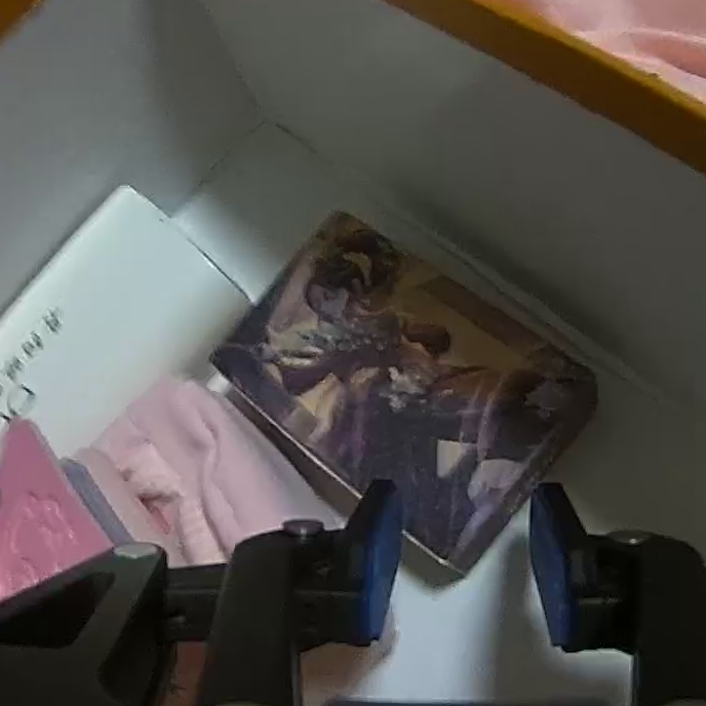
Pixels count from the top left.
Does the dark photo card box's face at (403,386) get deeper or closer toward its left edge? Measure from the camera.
Deeper.
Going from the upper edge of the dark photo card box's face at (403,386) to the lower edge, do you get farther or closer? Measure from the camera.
Closer.
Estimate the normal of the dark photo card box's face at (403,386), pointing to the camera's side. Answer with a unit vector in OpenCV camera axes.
[-0.29, -0.39, -0.88]
